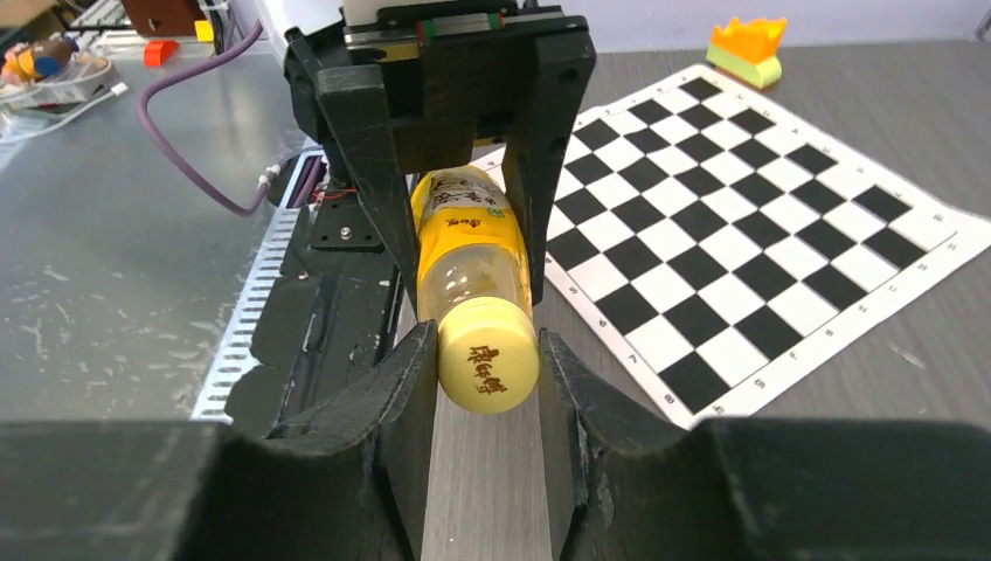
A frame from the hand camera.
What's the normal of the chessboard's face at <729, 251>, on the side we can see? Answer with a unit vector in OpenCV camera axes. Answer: [-0.07, -0.61, -0.79]
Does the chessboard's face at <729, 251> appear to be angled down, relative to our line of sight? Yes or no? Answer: no
